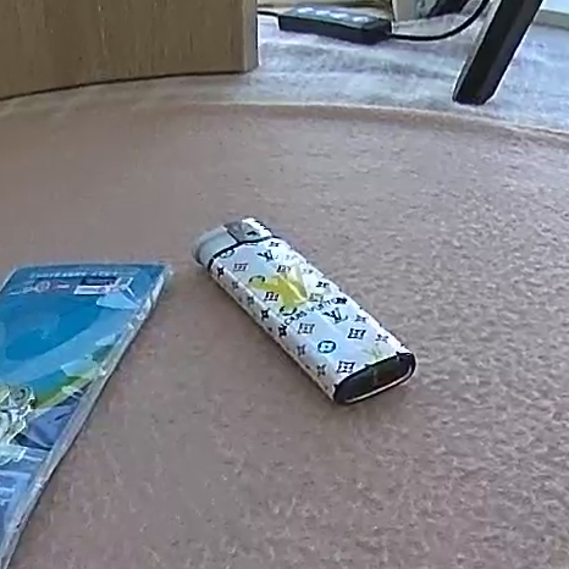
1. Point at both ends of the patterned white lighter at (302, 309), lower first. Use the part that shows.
(388, 399) and (214, 224)
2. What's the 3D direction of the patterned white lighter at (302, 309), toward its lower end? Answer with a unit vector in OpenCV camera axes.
x=0.46, y=0.48, z=-0.74
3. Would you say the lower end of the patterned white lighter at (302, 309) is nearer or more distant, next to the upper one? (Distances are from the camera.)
nearer
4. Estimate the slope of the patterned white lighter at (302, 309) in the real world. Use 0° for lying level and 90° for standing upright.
0°
